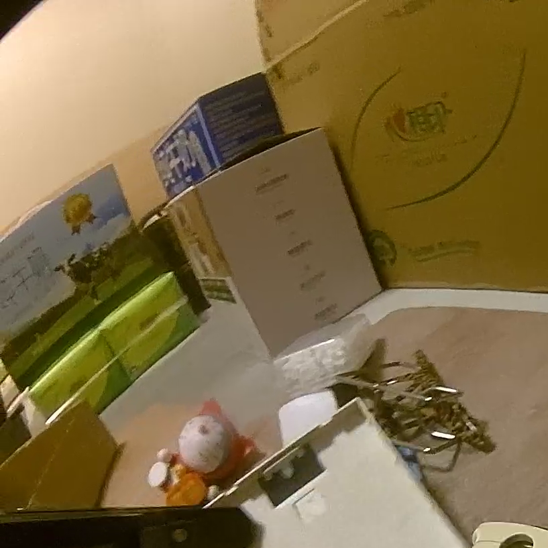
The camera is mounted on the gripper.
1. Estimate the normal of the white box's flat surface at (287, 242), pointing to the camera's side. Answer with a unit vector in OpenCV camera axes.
x=0.37, y=0.02, z=-0.93
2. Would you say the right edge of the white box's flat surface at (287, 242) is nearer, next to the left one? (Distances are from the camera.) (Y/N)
N
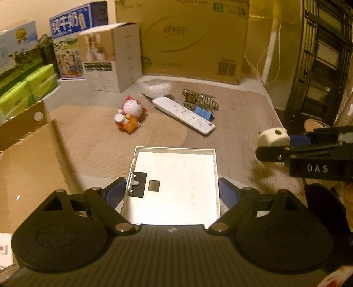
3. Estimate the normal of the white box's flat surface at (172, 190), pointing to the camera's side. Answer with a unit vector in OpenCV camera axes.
x=-0.03, y=-0.61, z=-0.79
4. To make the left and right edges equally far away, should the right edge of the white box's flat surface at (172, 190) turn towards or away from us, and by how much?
Turn it away from us by 3 deg
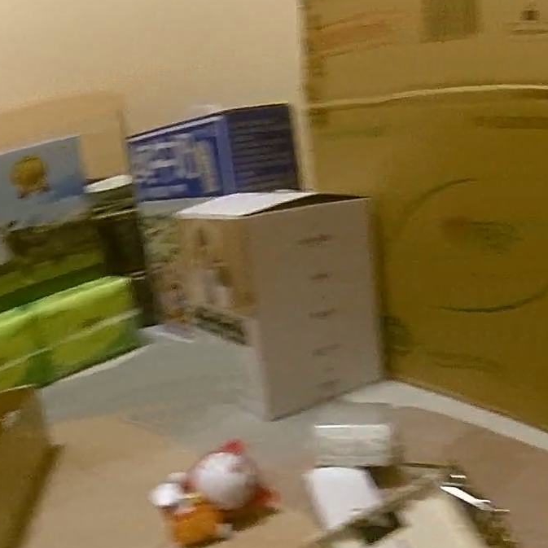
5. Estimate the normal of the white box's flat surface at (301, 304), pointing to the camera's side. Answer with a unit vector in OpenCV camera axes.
x=0.53, y=0.10, z=-0.84
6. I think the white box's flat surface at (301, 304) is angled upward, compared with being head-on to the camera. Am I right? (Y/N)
N
